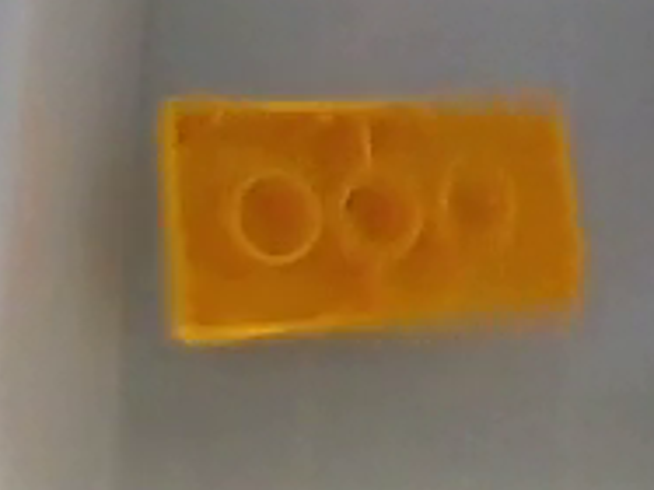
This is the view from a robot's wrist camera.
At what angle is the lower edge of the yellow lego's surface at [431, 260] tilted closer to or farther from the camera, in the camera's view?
closer to the camera by 3 deg
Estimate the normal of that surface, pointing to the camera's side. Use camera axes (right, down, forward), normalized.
(-0.04, -0.06, -1.00)
